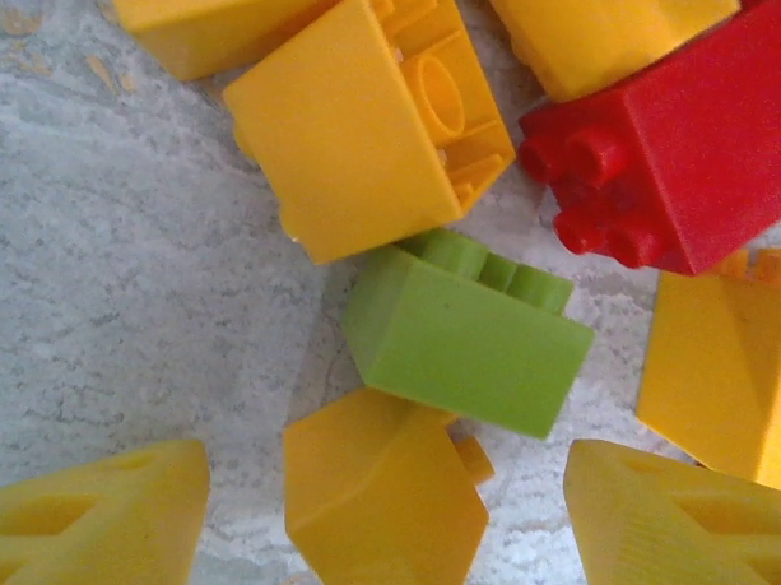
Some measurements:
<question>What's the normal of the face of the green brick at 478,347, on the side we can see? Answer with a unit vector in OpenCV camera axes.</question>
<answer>(0.19, 0.19, -0.96)</answer>
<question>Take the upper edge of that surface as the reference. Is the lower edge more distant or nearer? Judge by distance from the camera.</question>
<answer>more distant</answer>
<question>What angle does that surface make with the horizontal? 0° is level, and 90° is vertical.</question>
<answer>2°</answer>
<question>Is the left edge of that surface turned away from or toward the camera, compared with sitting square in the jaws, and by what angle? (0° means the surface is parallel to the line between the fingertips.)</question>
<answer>toward by 11°</answer>
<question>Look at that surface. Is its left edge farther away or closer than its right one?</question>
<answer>closer</answer>
